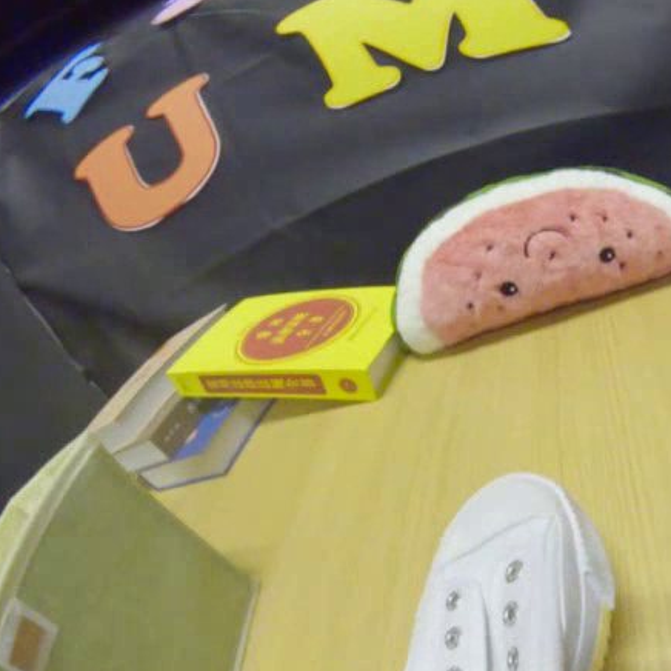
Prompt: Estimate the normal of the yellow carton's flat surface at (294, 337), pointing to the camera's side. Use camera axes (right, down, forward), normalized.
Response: (-0.27, -0.80, -0.54)

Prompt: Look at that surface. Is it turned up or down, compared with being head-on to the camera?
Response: Up.

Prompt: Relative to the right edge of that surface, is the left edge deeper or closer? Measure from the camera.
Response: Deeper.

